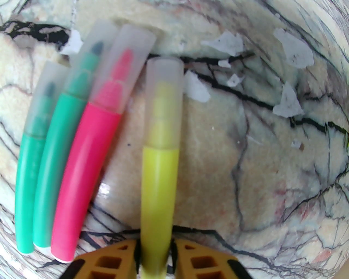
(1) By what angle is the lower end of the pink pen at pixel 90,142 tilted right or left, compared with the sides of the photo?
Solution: Left by 19°
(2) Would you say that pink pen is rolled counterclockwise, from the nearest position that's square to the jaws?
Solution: No
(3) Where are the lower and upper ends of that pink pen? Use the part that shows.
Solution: 62,261 and 141,27
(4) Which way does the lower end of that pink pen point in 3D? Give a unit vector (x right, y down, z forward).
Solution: x=-0.39, y=0.92, z=0.05
